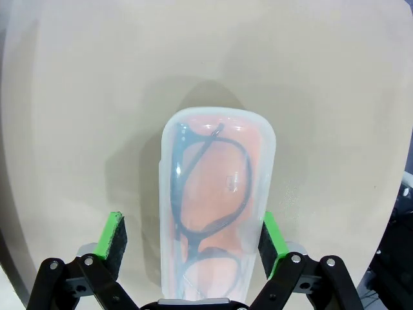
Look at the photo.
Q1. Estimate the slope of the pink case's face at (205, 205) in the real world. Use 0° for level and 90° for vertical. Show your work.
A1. Normal (right, down, forward): [-0.01, 0.19, -0.98]
Up: [0.08, 0.26, -0.96]
Result: 7 degrees

